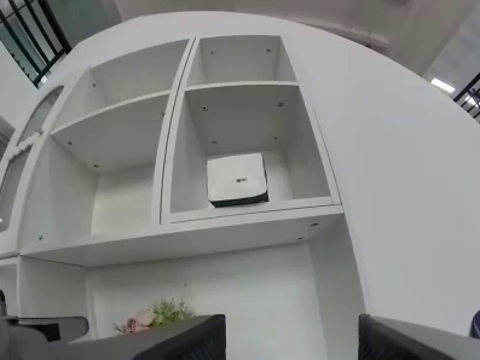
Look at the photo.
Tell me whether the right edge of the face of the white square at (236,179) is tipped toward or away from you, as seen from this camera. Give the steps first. Normal (right, down, forward): (-0.21, -0.45, -0.87)
Result: Toward.
